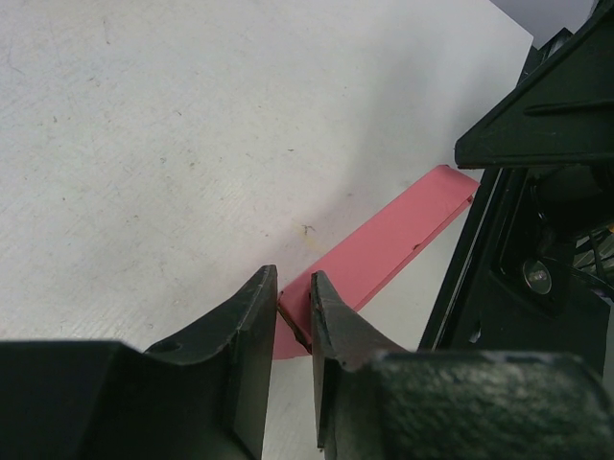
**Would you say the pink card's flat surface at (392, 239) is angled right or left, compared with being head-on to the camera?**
Right

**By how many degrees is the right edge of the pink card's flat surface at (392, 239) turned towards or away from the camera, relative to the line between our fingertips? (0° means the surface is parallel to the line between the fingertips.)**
Away by 7 degrees

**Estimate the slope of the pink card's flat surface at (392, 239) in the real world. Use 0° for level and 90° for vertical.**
18 degrees

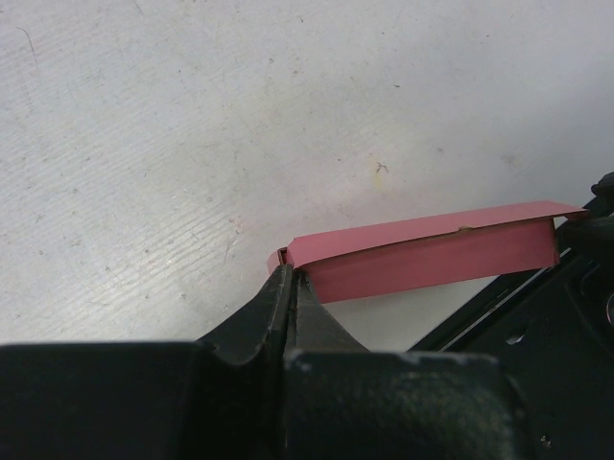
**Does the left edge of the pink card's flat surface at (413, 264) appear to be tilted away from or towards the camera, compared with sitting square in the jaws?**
Towards

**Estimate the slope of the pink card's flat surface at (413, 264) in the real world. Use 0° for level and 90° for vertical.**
23 degrees

